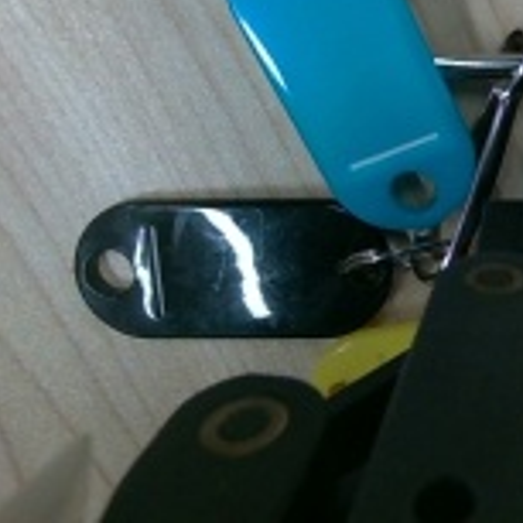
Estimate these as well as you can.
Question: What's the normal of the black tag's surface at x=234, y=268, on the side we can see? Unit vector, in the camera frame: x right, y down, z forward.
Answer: (-0.31, 0.35, -0.88)

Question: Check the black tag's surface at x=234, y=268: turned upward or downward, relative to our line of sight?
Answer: Downward

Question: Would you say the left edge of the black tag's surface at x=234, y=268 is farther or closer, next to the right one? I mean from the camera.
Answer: Farther

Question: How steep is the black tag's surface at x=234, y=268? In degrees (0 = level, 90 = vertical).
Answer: 2°

